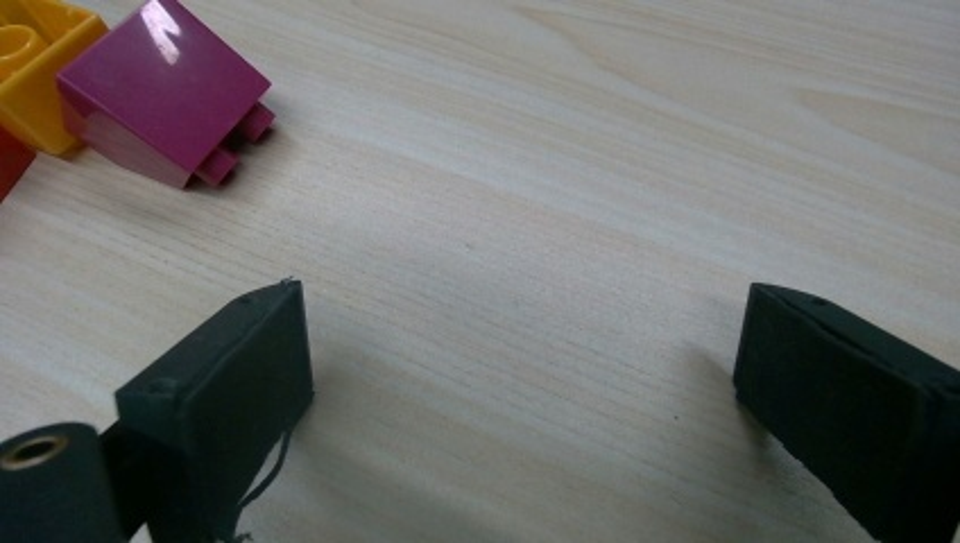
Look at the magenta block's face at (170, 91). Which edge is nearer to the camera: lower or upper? lower
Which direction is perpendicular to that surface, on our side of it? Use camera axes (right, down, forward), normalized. (0.60, -0.08, -0.79)
